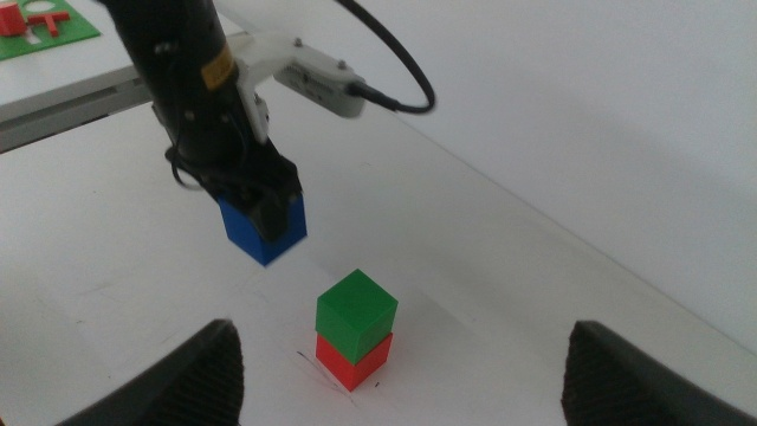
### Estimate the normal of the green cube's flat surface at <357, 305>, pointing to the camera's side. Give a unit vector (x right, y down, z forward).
(0.13, -0.65, -0.75)

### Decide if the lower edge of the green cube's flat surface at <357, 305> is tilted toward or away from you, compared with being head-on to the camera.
Toward me

